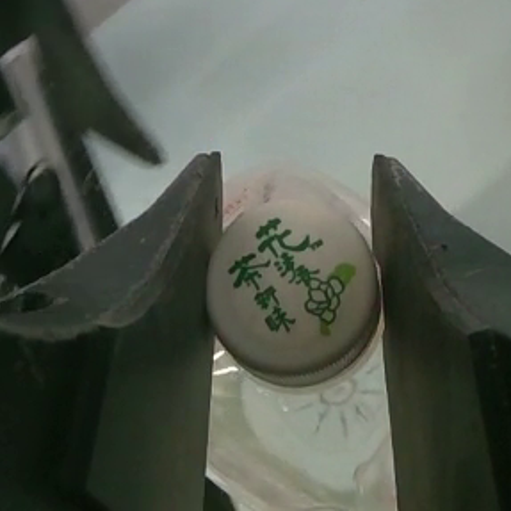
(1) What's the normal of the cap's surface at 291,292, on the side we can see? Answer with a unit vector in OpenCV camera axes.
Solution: (-0.14, -0.23, -0.96)
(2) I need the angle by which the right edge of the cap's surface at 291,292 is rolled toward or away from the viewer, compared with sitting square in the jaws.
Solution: 3° toward
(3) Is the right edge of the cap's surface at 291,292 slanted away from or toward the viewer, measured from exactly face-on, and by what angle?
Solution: 5° toward
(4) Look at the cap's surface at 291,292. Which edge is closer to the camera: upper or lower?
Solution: lower
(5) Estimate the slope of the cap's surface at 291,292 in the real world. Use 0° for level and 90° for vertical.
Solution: 23°
